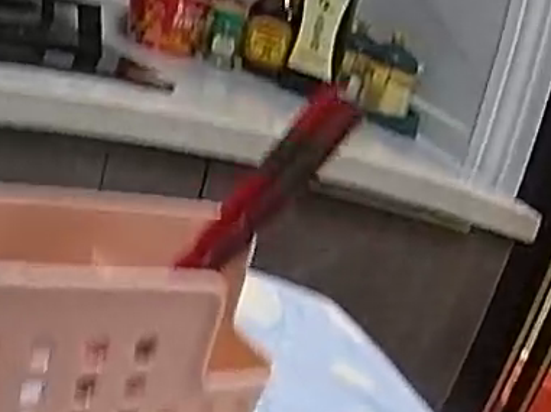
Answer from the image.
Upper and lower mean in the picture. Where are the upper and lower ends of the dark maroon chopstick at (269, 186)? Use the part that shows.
(348, 97) and (189, 276)
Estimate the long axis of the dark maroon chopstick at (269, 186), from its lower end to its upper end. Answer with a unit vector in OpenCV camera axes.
[0.67, -0.74, -0.01]
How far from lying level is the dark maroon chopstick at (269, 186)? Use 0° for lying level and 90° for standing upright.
64°
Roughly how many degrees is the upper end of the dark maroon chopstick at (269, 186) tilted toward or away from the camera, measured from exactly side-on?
0°
